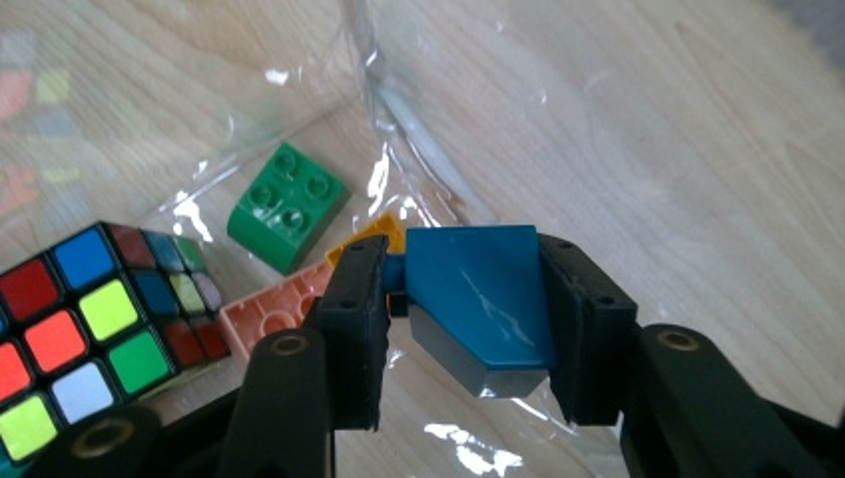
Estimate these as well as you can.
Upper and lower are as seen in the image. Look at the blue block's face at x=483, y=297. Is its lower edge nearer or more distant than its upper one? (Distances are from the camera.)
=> Nearer
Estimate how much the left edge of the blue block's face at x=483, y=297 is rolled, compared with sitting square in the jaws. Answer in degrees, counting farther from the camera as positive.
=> 3
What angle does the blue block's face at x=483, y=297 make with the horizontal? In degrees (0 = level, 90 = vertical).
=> 27 degrees
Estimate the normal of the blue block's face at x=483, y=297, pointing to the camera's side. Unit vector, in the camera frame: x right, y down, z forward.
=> x=-0.05, y=-0.55, z=-0.84
